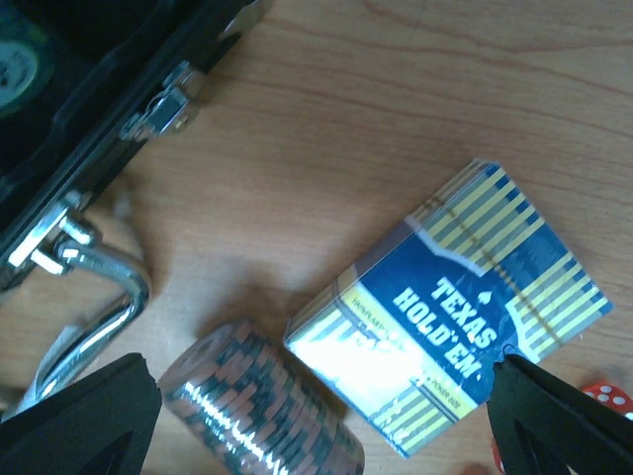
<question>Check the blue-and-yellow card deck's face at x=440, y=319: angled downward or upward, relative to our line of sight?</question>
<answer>downward</answer>
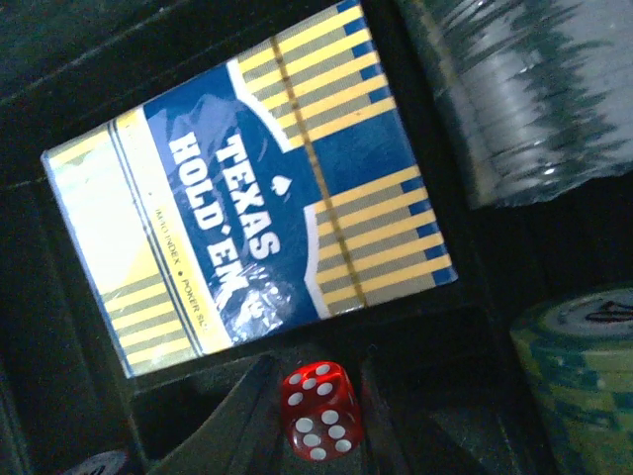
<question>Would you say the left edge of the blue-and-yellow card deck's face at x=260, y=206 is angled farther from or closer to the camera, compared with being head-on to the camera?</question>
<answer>farther from the camera</answer>
